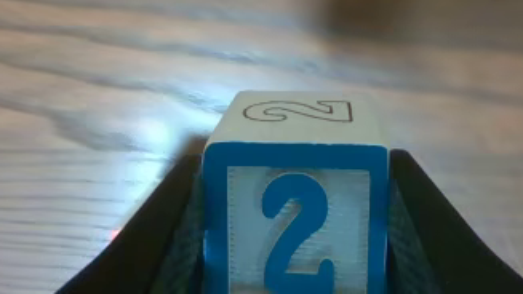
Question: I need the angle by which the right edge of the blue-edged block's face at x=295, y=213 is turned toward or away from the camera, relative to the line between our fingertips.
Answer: toward by 2 degrees

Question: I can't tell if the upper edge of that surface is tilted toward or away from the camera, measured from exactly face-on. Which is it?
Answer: toward

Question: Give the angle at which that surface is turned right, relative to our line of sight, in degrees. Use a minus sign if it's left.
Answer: -1

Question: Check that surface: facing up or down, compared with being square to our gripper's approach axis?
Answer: up

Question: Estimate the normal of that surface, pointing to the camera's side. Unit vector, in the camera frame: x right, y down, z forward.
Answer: [-0.08, 0.29, -0.95]

